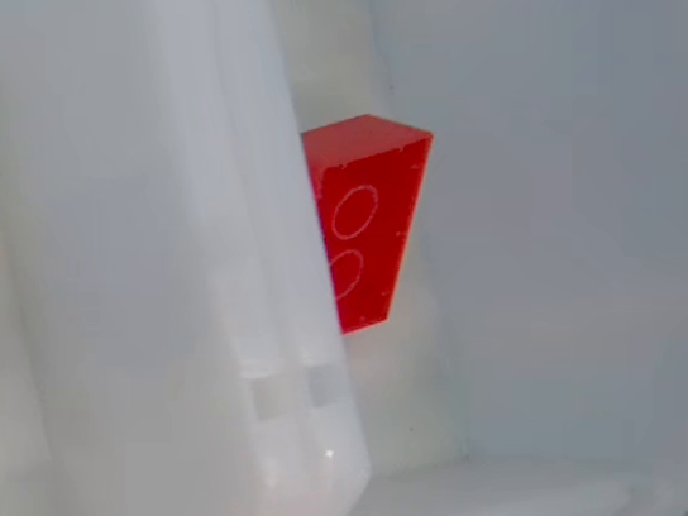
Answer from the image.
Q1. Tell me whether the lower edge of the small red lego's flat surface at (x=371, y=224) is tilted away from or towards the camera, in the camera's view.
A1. away from the camera

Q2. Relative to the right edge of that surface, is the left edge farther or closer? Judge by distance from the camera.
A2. closer

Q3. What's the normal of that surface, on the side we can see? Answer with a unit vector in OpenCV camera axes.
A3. (0.60, 0.37, -0.71)

